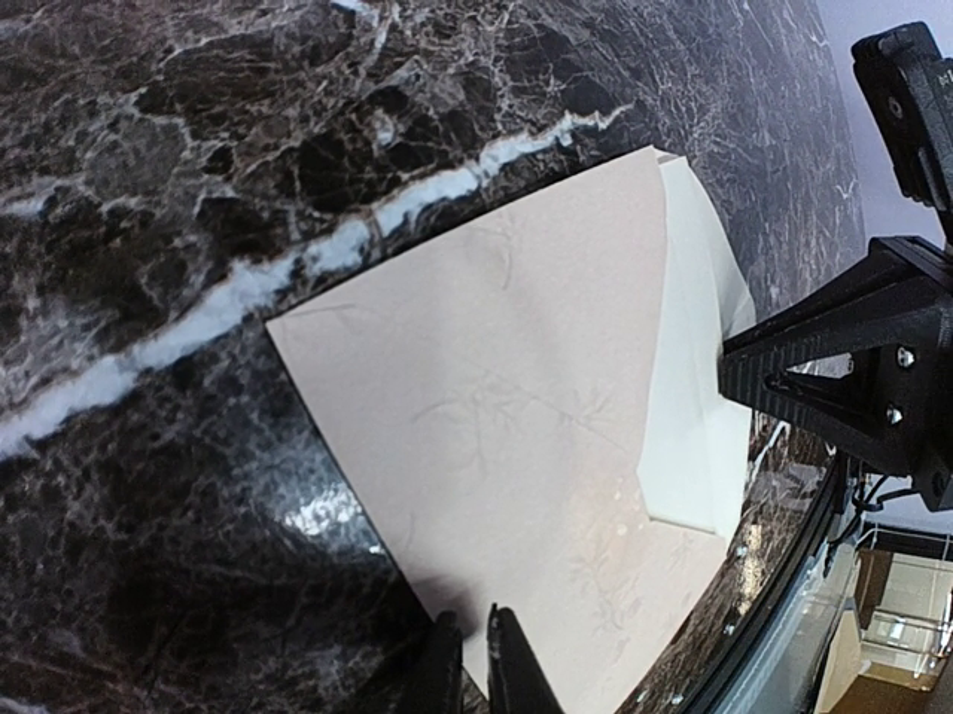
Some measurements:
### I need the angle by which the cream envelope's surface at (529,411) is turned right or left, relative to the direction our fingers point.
Right by 40 degrees.

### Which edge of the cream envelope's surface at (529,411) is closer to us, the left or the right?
The left edge.

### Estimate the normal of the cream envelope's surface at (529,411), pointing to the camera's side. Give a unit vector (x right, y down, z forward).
[0.63, 0.04, -0.78]

